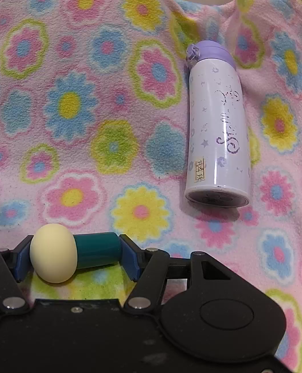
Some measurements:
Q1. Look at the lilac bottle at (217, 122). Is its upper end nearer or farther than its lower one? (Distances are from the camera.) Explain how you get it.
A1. Ends: upper (205, 40); lower (214, 206)
Axis, lower to upper (right, down, forward): [0.17, -0.95, 0.26]
Result: farther

